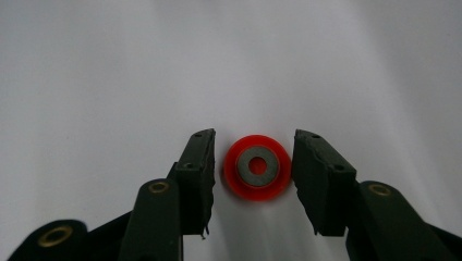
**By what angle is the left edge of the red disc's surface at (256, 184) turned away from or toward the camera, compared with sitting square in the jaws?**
away by 1 degree

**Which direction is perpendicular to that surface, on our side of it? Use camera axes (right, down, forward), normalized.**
(-0.01, -0.19, -0.98)

